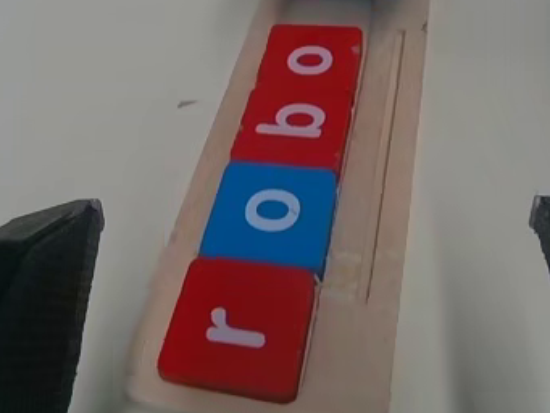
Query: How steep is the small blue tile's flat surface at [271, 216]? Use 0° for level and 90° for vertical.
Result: 2°
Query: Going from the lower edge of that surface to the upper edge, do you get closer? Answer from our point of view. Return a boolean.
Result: false
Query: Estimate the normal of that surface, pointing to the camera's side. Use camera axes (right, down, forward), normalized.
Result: [-0.07, -0.62, -0.78]
